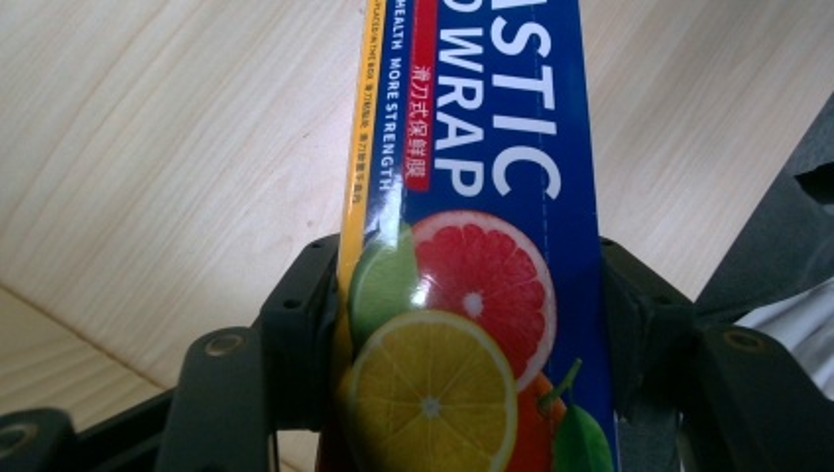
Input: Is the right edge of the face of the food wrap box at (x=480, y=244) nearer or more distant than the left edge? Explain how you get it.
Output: Normal (right, down, forward): x=0.10, y=-0.32, z=-0.94
Result: More distant.
